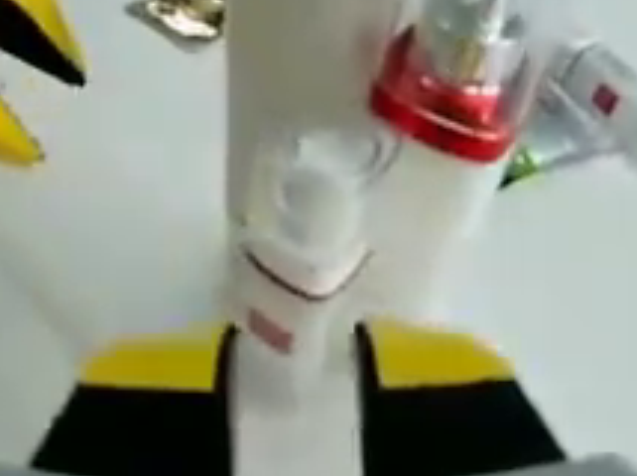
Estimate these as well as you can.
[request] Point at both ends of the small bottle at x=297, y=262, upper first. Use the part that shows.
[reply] x=317, y=121 and x=276, y=401
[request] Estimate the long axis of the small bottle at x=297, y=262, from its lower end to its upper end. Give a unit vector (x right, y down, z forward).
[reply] [0.11, -0.67, -0.73]
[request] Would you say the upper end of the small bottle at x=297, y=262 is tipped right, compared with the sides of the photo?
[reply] Yes.
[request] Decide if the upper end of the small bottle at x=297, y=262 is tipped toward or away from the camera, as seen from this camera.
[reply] Toward the camera.
